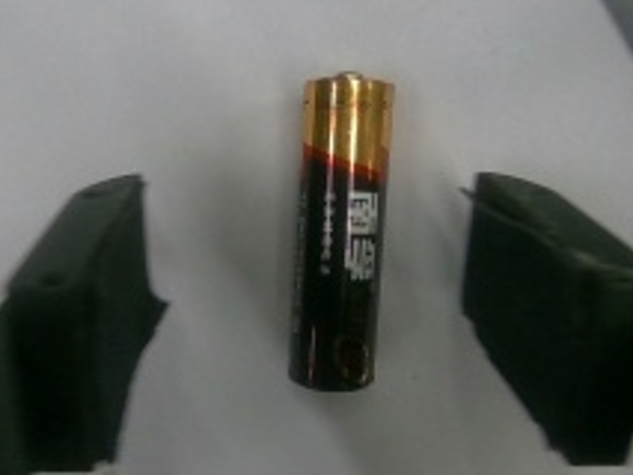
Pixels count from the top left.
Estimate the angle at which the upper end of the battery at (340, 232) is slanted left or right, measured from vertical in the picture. Right by 5°
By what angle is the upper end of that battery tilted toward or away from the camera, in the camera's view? Toward by 5°
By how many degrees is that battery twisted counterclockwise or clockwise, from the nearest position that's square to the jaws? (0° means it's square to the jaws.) Clockwise by 4°
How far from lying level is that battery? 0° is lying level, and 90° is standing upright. 0°
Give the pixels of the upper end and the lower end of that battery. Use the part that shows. (354, 72) and (325, 391)
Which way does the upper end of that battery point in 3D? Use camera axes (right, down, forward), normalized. (0.09, -0.99, -0.09)
